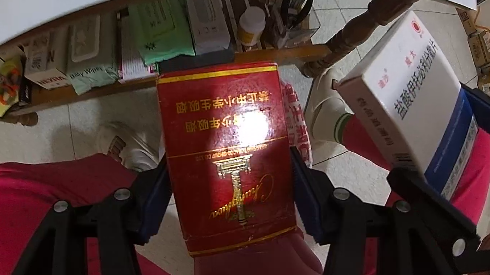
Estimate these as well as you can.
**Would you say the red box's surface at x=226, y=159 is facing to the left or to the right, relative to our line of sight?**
Right

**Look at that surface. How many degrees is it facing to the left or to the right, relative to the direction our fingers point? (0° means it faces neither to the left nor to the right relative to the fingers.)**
Right by 11°

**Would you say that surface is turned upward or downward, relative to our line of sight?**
Down

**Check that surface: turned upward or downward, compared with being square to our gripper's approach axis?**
Up

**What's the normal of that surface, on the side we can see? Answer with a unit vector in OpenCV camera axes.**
[0.25, 0.08, -0.96]

